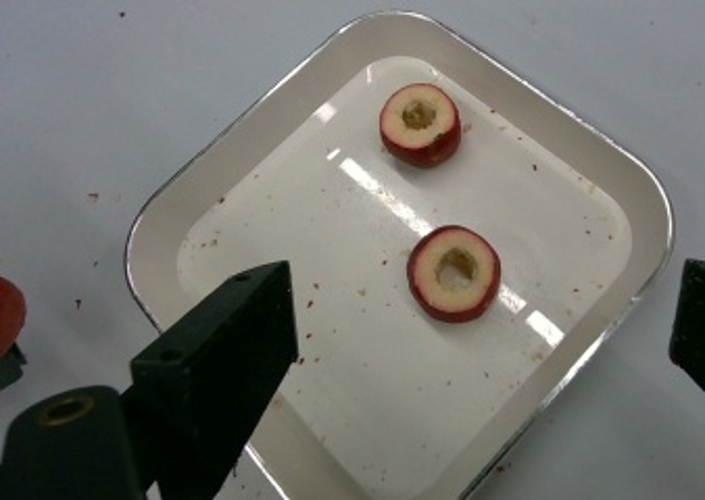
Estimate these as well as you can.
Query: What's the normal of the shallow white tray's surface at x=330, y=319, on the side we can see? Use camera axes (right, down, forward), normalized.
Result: x=-0.31, y=-0.30, z=-0.90
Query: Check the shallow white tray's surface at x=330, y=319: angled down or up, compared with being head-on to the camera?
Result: Up
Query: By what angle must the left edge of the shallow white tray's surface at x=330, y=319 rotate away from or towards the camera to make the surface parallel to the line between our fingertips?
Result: Turn it towards the camera by 8 degrees
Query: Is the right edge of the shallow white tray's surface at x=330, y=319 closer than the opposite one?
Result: Yep
